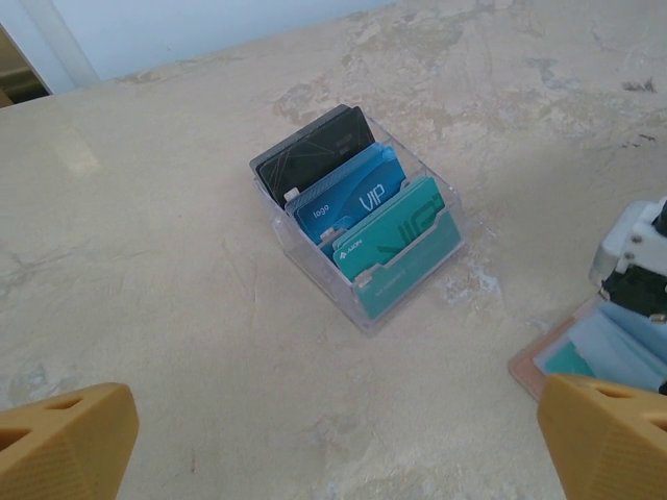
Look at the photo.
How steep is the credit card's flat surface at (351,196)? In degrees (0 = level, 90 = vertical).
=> 49°
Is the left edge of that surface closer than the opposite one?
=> yes
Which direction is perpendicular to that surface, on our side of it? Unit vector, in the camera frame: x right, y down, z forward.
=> x=0.45, y=0.10, z=-0.89
